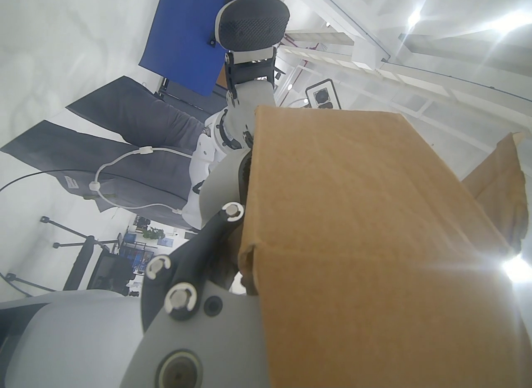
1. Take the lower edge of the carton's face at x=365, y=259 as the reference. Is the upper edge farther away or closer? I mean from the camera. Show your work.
Normal (right, down, forward): [0.06, -0.54, -0.84]
Result: farther away
